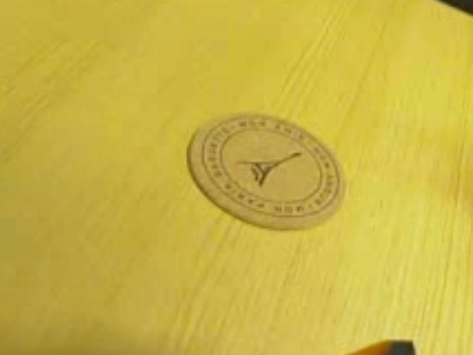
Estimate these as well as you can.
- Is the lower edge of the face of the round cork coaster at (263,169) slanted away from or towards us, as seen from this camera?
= towards
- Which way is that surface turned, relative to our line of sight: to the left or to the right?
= right
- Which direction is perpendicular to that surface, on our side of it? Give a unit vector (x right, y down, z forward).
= (0.26, -0.64, -0.72)
